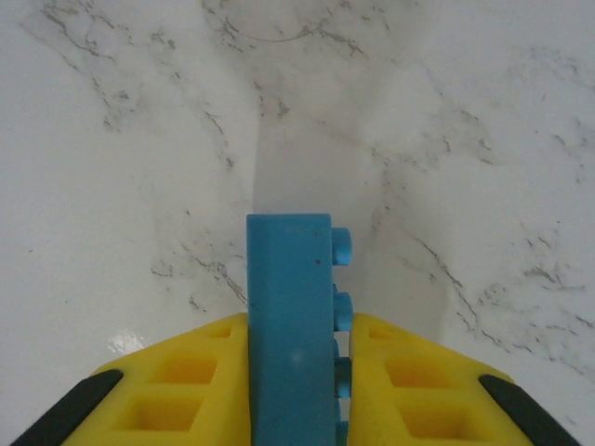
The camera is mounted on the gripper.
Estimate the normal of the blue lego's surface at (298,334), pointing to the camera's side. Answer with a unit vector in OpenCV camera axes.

x=-0.01, y=-0.08, z=-1.00

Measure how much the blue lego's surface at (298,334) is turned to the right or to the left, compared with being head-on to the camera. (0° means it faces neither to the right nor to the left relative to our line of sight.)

0°

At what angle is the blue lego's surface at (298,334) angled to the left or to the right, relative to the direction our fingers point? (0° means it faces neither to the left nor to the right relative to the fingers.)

0°

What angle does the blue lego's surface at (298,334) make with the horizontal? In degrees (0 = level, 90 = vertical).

3°

